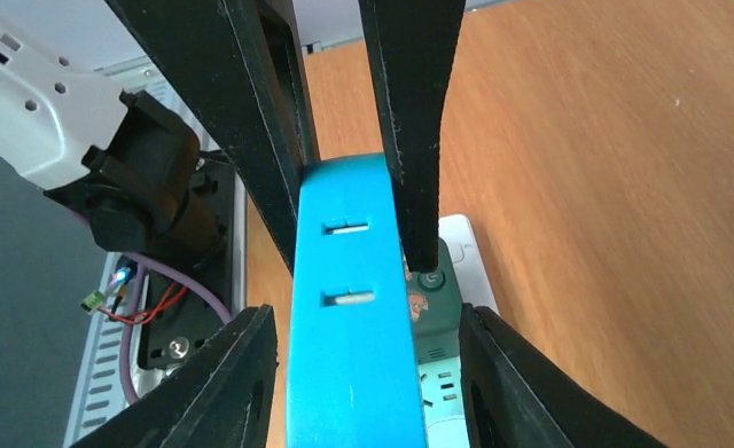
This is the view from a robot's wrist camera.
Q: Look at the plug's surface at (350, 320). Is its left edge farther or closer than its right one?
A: Farther.
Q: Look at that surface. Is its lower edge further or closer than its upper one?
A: Closer.
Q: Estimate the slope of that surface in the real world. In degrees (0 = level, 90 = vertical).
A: 11°.
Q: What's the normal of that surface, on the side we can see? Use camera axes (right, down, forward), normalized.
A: x=-0.12, y=-0.65, z=-0.75
